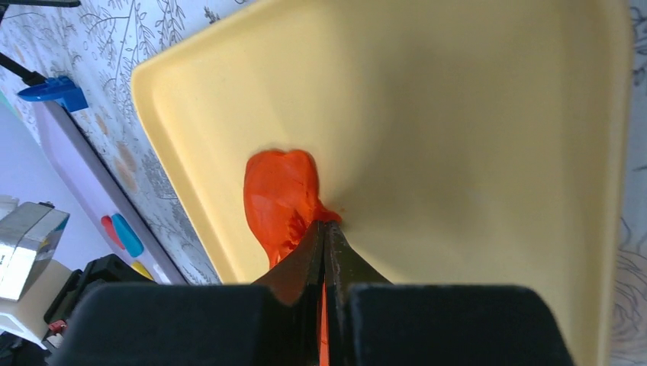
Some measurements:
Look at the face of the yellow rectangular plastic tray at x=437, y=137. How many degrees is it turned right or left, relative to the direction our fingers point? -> left by 38 deg
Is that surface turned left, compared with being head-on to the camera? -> yes
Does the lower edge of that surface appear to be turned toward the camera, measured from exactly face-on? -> no
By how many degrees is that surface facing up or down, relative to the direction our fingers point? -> up by 16 deg
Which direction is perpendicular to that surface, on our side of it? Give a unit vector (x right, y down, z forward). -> (-0.61, 0.45, -0.65)
